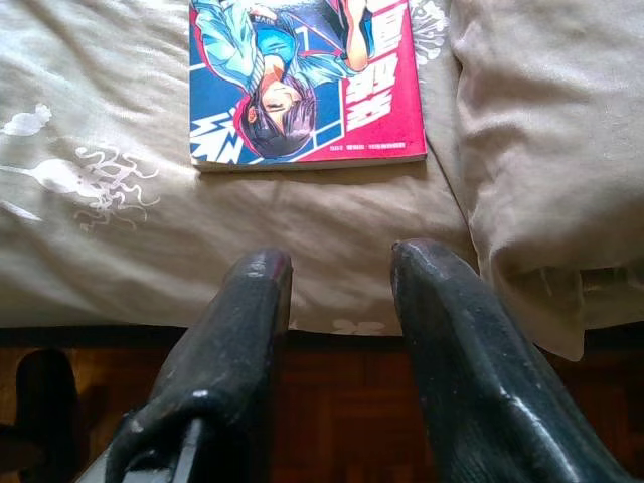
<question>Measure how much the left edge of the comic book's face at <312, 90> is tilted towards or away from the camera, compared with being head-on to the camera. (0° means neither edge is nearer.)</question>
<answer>towards the camera by 2 degrees</answer>
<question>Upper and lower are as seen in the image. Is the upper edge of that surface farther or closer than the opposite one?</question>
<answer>farther</answer>
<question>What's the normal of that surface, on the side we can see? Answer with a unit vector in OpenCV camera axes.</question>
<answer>[0.05, -0.13, -0.99]</answer>
